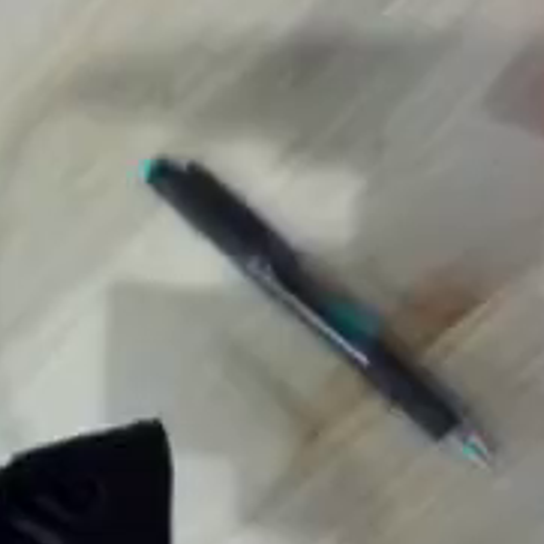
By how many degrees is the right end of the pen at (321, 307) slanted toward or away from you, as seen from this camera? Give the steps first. Ends: right (493, 462); left (155, 156)
Axis, left to right (right, down, forward): [0.74, 0.67, 0.01]
Result: away by 4 deg
